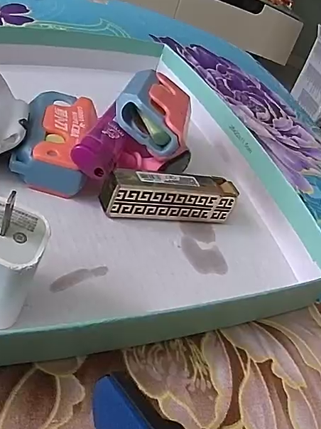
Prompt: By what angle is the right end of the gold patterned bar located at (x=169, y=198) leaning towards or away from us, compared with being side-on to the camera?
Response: 35° away

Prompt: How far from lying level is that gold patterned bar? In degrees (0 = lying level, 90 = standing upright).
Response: 1°

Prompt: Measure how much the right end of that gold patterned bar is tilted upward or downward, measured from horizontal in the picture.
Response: 5° down

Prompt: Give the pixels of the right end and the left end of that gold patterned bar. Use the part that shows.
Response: (x=237, y=204) and (x=99, y=193)

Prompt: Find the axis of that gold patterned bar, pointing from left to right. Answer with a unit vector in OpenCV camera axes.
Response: x=0.84, y=0.04, z=0.54

